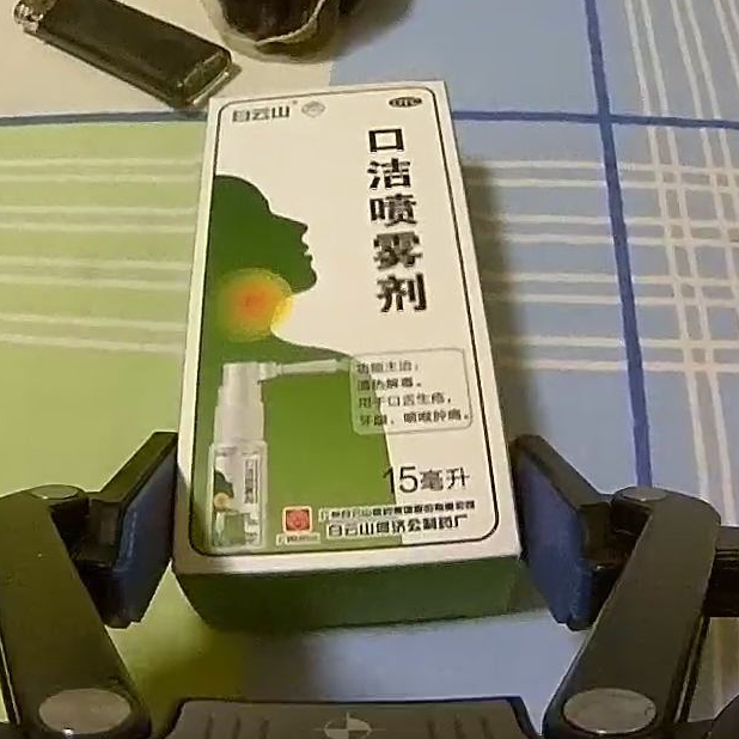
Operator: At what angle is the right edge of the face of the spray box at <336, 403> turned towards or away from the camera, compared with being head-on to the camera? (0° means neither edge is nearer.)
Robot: towards by 7°
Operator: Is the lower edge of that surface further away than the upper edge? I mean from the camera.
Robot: nope
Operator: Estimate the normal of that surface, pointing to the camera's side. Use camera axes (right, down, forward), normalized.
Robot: x=-0.07, y=-0.50, z=-0.87
